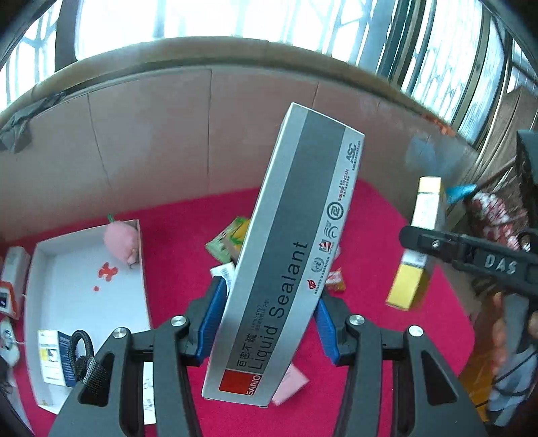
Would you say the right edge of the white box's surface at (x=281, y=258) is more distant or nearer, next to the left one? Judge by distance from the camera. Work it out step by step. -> Normal (right, down, forward): [0.12, 0.00, -0.99]
Result: more distant
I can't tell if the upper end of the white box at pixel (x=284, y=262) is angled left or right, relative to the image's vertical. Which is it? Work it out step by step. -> Ends: upper (x=333, y=113); lower (x=225, y=406)
Result: right
